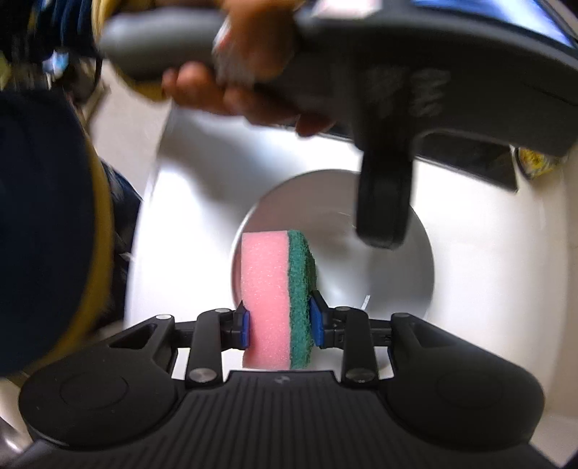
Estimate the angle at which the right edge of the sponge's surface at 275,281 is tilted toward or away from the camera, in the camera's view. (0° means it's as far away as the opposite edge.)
8 degrees toward the camera
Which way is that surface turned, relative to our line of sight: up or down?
Up
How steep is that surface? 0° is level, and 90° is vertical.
21 degrees
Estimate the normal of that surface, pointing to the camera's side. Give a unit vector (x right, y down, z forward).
x=-0.09, y=-0.43, z=-0.90
